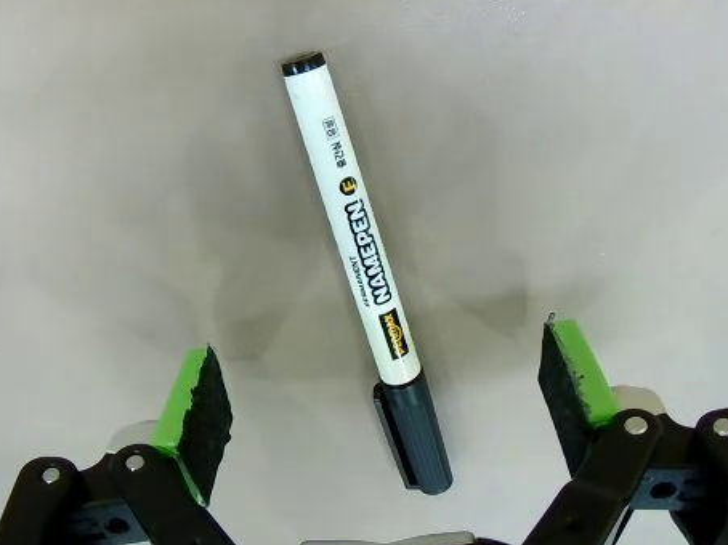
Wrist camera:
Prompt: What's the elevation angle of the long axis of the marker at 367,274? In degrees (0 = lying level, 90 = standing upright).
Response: 4°

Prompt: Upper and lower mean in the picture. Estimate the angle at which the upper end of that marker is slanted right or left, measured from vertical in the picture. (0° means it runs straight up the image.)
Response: left by 16°

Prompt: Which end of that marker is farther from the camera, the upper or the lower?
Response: the lower end

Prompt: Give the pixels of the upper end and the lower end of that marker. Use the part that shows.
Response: 303,55 and 432,494

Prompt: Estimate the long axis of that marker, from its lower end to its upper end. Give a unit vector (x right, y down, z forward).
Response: [-0.26, -0.87, -0.41]

